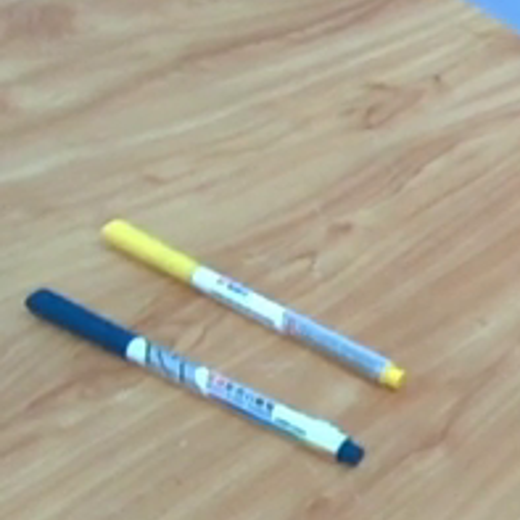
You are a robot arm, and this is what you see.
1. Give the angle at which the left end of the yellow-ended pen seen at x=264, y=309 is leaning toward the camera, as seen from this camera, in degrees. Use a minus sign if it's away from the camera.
-25
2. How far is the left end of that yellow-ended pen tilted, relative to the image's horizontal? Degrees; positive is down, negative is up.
-27
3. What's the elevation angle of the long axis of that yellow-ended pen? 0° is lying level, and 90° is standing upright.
0°
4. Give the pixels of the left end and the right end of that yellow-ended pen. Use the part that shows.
x=104, y=228 and x=403, y=379
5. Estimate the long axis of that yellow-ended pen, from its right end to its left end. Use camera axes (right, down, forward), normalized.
[-0.79, -0.42, 0.44]
